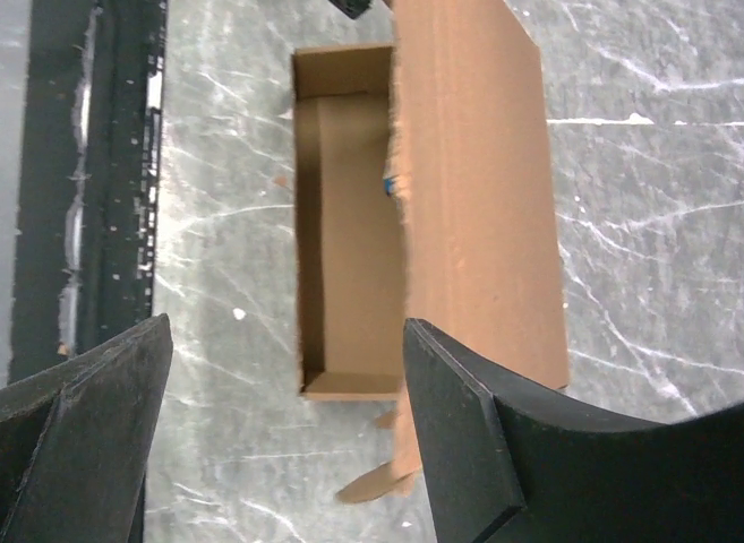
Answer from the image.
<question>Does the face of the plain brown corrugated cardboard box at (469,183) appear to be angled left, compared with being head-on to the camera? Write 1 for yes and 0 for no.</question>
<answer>0</answer>
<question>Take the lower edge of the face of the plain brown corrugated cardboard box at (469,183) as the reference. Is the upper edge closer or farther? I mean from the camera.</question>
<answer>farther</answer>
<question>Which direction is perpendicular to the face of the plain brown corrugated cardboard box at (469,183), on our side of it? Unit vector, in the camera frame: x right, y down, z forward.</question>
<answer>x=0.85, y=-0.09, z=-0.53</answer>
